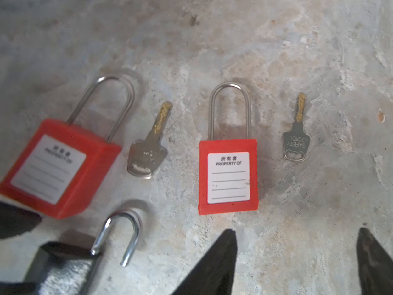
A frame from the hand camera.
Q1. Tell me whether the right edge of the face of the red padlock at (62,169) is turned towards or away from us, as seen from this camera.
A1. Towards us.

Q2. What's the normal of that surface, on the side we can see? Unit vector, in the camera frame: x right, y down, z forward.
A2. x=-0.27, y=-0.02, z=-0.96

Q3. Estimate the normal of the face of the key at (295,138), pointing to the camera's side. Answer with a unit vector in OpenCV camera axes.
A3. x=-0.24, y=-0.02, z=-0.97

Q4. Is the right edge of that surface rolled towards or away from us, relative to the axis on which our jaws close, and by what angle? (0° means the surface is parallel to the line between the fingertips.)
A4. 9° away from us.

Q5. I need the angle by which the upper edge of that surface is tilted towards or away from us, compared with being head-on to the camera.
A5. 3° away from us.

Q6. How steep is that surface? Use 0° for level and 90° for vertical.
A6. 1°.

